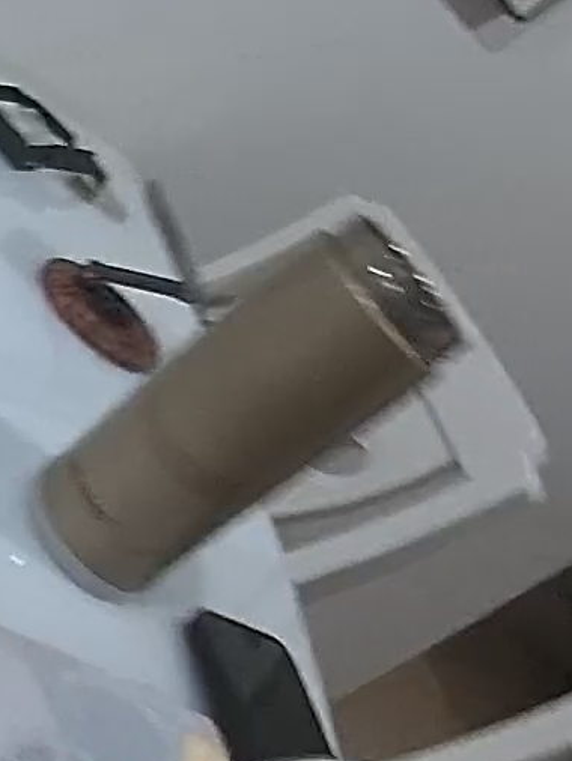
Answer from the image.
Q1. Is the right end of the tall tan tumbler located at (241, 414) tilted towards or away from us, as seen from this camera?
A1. Towards

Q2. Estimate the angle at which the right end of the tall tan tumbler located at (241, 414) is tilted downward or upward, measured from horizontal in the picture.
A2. 39 degrees up

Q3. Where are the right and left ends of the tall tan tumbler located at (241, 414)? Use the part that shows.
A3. (419, 269) and (62, 563)

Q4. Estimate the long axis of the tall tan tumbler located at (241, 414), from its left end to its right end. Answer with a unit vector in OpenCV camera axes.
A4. (0.74, -0.62, -0.25)

